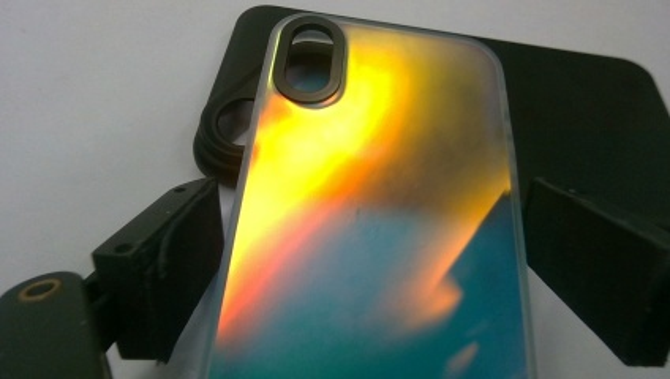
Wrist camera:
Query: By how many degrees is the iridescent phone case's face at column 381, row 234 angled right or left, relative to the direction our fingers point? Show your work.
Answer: Normal (right, down, forward): x=0.10, y=-0.39, z=-0.92
Fingers: x=0.00, y=-0.32, z=0.95
Result: Right by 7 deg.
